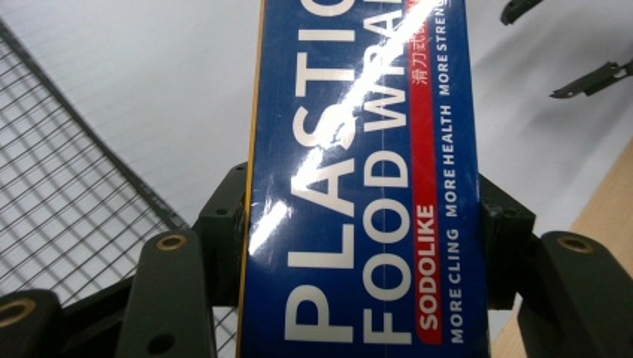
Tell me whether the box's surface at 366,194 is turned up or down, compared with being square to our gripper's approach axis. Up.
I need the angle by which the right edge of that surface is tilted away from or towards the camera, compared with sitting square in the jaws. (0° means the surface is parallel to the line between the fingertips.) Towards by 2 degrees.
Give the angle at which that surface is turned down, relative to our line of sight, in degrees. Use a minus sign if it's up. -12
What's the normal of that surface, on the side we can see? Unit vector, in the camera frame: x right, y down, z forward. [-0.03, -0.25, -0.97]
